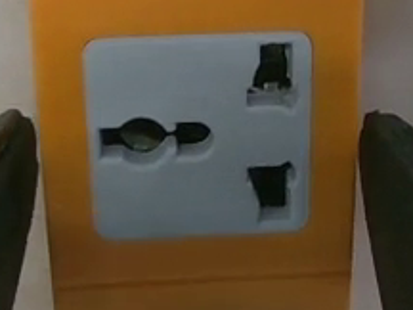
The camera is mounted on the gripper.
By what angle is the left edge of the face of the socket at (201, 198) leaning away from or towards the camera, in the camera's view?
towards by 3°
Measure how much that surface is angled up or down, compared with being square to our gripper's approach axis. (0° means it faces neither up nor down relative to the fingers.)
up by 33°
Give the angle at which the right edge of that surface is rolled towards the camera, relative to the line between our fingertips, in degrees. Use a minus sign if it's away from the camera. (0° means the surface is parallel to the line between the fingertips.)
-4
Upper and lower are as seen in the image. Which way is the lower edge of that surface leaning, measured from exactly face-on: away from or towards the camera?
away
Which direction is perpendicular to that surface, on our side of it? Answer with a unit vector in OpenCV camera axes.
(0.05, 0.45, -0.89)
